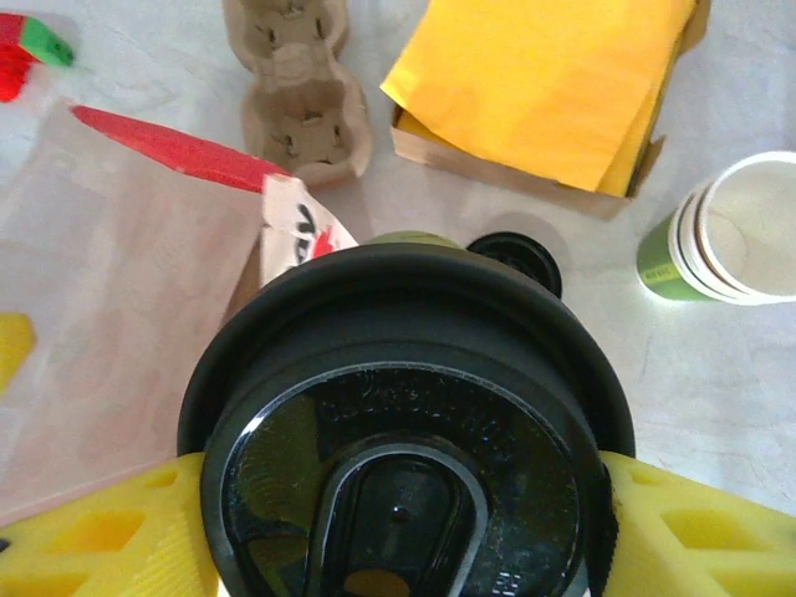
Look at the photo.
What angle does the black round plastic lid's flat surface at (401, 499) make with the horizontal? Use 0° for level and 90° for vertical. 19°
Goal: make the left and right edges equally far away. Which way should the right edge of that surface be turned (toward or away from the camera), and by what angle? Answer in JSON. {"turn": "none", "degrees": 0}
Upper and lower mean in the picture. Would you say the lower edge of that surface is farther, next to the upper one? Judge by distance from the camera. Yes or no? yes
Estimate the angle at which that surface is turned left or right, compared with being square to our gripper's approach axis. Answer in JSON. {"direction": "left", "degrees": 1}
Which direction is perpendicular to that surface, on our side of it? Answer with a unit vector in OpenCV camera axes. x=-0.01, y=0.22, z=-0.98
